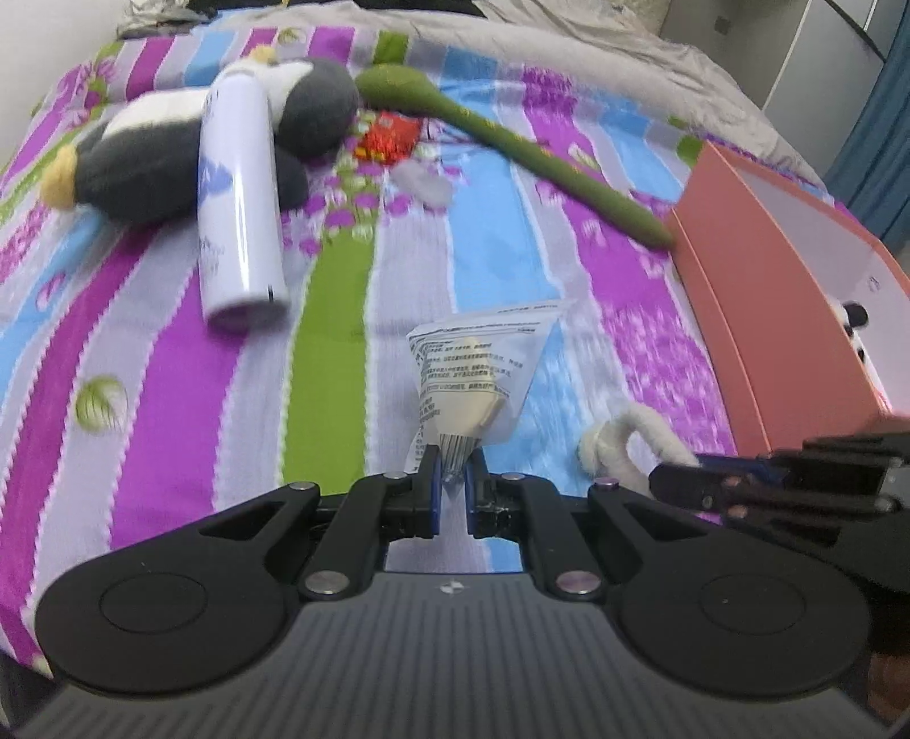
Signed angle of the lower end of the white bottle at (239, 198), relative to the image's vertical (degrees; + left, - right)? -2
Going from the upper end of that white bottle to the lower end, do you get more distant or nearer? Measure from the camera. nearer
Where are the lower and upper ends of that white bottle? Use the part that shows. (250, 329) and (242, 69)
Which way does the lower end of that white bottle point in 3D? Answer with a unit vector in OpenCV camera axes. x=0.25, y=0.96, z=-0.13
